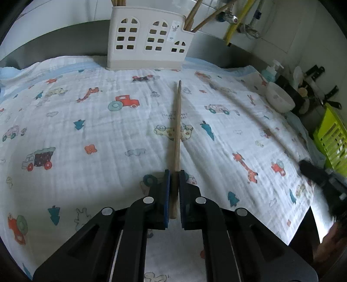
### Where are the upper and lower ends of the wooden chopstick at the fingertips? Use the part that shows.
column 180, row 80 and column 173, row 218

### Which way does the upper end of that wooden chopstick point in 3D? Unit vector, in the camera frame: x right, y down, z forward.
(0.06, -0.78, 0.63)

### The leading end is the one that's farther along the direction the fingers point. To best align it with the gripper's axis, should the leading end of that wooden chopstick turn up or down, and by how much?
Turn it down by 36 degrees

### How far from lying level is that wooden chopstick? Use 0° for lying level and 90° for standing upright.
0 degrees

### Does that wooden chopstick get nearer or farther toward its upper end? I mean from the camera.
Farther

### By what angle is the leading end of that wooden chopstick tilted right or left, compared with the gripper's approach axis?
Right by 4 degrees

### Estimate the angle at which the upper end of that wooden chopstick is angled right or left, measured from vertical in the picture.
Right by 3 degrees

